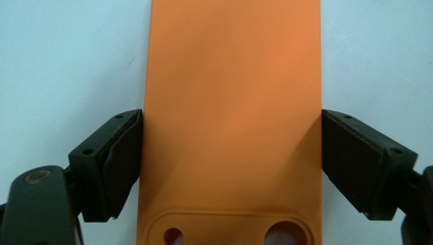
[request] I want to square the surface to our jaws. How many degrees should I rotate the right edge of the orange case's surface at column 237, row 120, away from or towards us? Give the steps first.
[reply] Normal (right, down, forward): x=0.02, y=-0.10, z=-0.99
Line between the fingertips: x=1.00, y=0.00, z=0.00
Result: Turn it 1 deg towards us.
